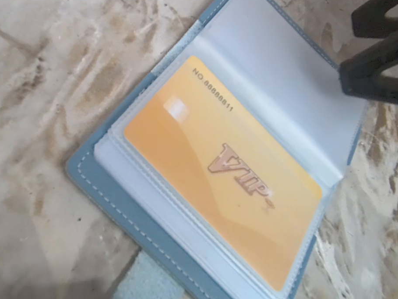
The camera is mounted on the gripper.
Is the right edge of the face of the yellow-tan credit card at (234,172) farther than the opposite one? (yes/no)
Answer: Yes.
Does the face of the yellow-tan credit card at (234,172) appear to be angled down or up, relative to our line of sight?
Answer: Up.
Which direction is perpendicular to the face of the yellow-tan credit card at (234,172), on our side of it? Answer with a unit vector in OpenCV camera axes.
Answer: x=0.52, y=-0.31, z=-0.80
